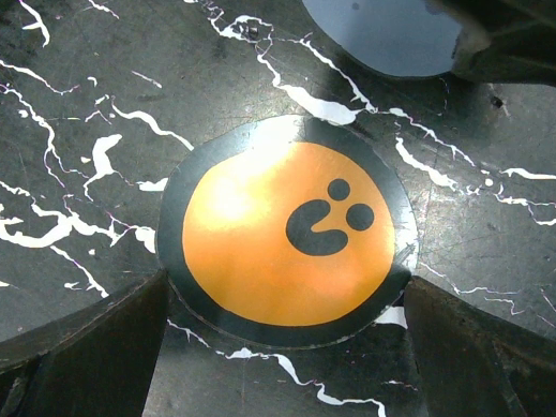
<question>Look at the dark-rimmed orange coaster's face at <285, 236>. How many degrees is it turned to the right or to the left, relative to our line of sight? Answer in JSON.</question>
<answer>{"direction": "none", "degrees": 0}</answer>
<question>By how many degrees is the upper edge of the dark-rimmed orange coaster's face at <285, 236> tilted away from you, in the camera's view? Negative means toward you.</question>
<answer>-7</answer>
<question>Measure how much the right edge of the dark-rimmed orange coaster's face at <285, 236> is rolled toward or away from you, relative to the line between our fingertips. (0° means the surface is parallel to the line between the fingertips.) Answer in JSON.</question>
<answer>{"direction": "away", "degrees": 1}</answer>
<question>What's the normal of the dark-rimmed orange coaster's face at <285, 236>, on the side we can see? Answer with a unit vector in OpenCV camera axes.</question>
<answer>[-0.01, 0.06, -1.00]</answer>
